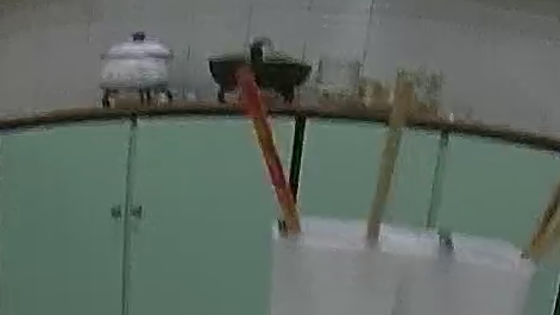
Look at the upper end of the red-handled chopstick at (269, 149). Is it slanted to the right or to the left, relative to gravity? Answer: To the left.
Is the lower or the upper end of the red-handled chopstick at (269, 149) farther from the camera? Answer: The lower end.
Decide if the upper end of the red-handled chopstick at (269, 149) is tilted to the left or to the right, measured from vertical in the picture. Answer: To the left.
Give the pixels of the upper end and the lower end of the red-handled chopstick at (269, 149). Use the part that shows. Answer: (241, 66) and (297, 233)
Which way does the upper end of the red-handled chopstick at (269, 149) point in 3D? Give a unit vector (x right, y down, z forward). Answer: (-0.28, -0.89, -0.36)
